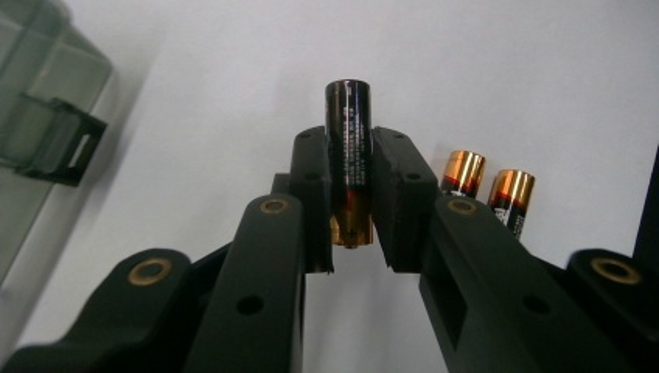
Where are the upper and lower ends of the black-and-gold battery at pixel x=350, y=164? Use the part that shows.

x=344, y=79 and x=355, y=247

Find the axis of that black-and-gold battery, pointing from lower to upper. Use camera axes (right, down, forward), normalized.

x=-0.06, y=-1.00, z=0.07

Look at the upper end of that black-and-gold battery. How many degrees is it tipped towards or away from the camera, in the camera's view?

8° away from the camera

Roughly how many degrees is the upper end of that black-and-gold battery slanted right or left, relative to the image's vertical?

4° left

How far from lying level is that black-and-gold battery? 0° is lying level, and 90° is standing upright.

3°

